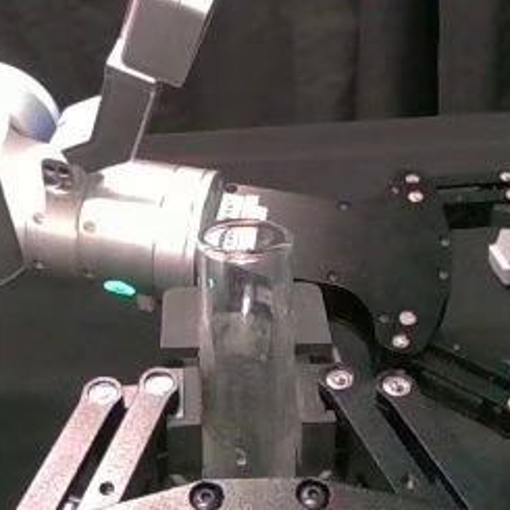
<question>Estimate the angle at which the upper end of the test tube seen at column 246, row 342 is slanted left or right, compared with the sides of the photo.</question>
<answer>left by 3 degrees</answer>
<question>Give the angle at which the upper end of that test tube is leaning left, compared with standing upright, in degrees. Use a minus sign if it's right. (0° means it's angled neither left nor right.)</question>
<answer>1</answer>
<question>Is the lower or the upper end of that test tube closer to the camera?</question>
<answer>upper</answer>
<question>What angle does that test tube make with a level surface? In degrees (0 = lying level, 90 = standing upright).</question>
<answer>61 degrees</answer>
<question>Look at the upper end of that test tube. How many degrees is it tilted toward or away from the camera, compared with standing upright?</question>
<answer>away by 29 degrees</answer>
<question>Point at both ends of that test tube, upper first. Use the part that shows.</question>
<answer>column 239, row 220 and column 254, row 477</answer>
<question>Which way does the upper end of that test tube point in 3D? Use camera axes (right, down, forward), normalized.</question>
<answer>x=-0.05, y=-0.99, z=-0.09</answer>
